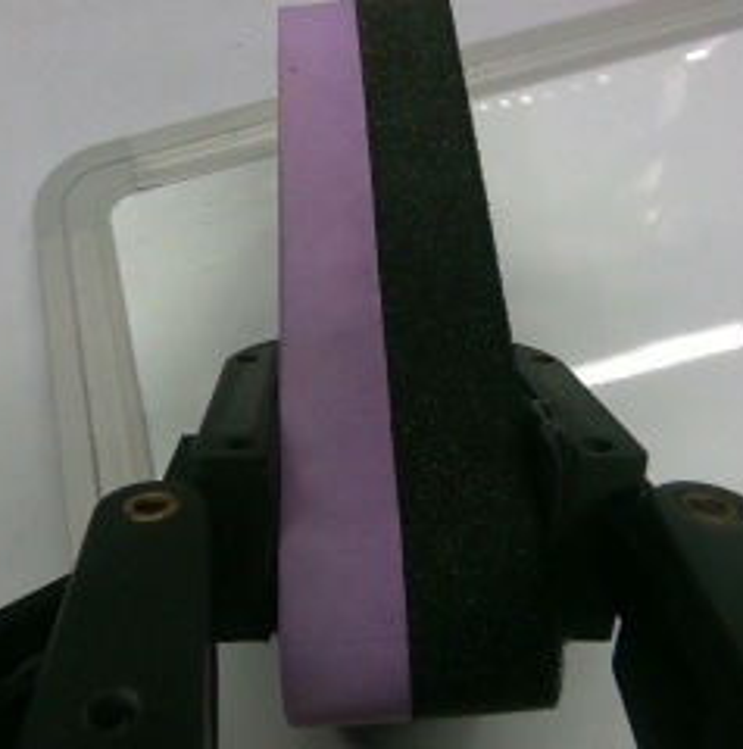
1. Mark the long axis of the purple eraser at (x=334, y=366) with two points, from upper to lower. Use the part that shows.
(x=319, y=4) and (x=348, y=723)
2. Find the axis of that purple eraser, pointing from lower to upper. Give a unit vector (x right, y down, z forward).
(-0.06, -0.92, 0.38)
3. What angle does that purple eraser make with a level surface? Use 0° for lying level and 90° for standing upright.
3°
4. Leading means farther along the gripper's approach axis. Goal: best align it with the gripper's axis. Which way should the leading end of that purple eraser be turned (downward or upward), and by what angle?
turn it 50° down
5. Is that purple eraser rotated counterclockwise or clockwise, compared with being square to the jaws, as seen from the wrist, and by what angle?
2° CCW
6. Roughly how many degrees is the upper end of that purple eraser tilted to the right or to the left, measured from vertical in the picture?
2° left
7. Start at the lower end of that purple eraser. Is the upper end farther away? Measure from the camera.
yes
